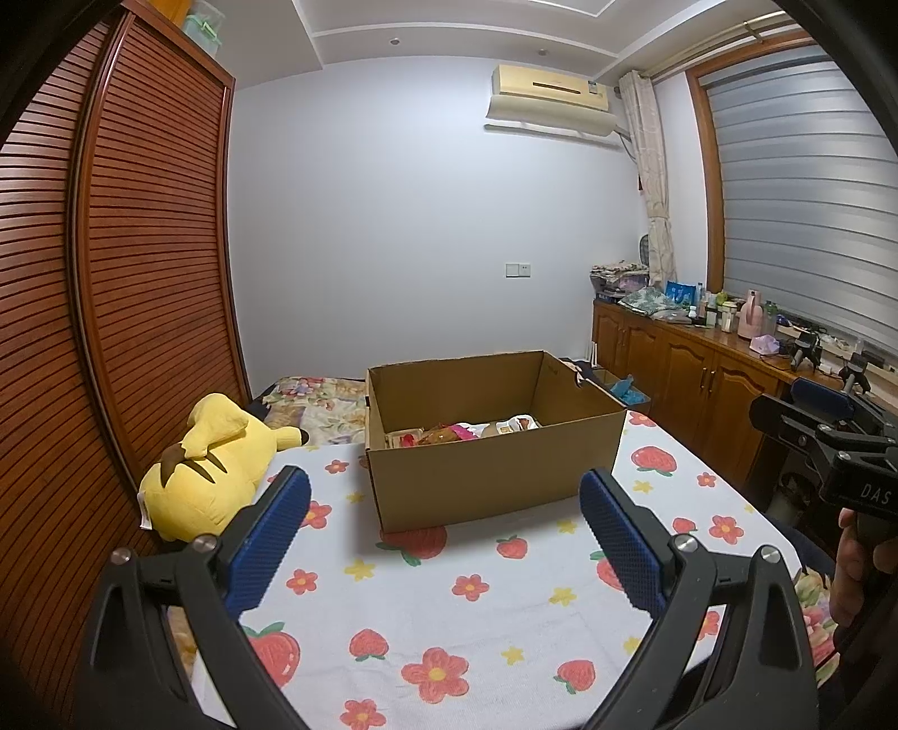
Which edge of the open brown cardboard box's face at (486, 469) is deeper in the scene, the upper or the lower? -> lower
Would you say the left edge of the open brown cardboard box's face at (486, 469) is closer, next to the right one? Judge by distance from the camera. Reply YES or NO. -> YES
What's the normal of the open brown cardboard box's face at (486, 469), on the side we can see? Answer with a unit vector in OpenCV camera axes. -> x=0.22, y=0.37, z=-0.90
